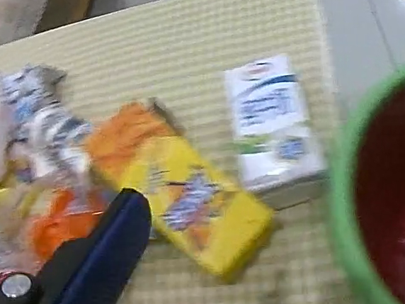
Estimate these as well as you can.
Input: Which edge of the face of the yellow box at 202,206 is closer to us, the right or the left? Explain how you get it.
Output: Normal (right, down, forward): (-0.13, -0.39, -0.91)
Result: the right edge
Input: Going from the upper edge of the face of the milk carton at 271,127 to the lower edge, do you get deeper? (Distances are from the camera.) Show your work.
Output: Normal (right, down, forward): (-0.37, -0.49, -0.79)
Result: nope
